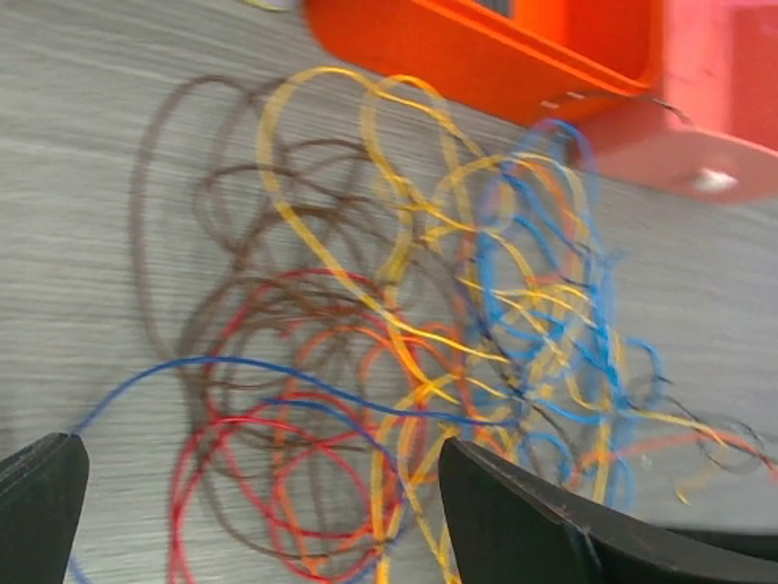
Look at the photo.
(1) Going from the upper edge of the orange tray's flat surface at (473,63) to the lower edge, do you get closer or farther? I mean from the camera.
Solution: Farther.
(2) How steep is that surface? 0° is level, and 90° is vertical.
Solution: 89°.
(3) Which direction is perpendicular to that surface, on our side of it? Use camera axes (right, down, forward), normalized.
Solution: [-0.02, 0.99, -0.17]
